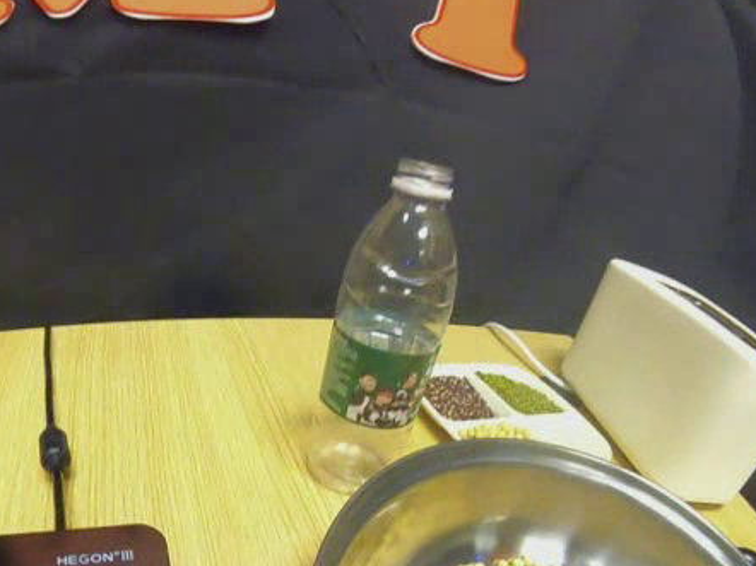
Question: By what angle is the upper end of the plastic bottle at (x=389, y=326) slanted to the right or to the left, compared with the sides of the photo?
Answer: 14 degrees right

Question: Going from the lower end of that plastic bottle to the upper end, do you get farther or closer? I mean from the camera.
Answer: closer

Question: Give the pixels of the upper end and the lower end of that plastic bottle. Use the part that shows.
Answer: (x=424, y=161) and (x=342, y=491)

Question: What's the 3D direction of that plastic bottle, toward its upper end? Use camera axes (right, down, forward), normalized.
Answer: (0.20, -0.97, -0.16)

